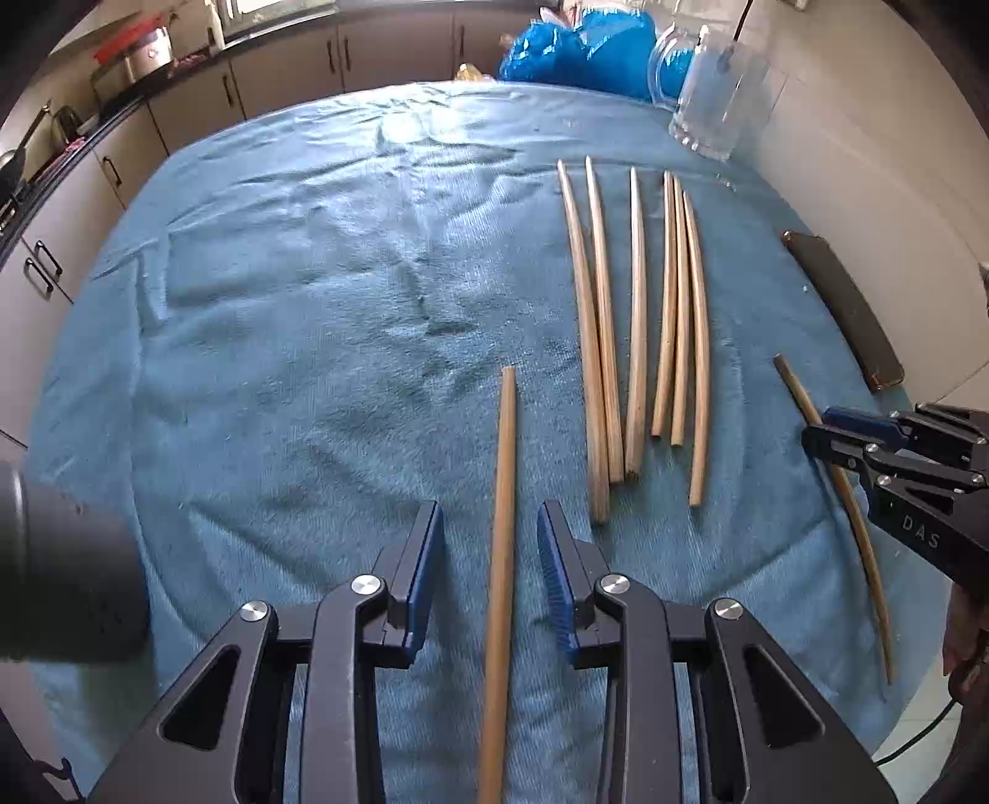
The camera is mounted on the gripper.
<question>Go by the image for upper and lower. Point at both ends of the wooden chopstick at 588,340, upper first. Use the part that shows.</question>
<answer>561,160 and 599,523</answer>
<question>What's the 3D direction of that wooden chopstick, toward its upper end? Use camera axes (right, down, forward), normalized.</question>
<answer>(0.05, -0.89, 0.44)</answer>
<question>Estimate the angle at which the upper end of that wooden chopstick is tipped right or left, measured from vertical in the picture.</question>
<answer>left by 6°</answer>
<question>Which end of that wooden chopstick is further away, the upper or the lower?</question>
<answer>upper</answer>
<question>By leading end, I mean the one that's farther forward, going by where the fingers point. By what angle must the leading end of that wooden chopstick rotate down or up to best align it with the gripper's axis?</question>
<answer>turn it down by 50°</answer>
